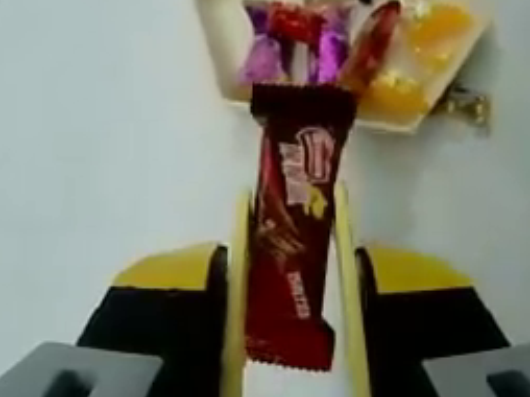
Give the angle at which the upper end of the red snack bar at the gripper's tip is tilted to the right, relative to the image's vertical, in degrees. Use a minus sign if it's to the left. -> 5
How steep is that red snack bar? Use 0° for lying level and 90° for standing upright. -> 1°
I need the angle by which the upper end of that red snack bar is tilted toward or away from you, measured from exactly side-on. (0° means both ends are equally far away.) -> 11° away from me
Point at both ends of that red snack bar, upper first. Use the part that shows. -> <301, 84> and <278, 366>
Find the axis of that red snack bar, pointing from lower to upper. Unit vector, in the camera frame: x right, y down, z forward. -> (0.10, -0.97, 0.23)
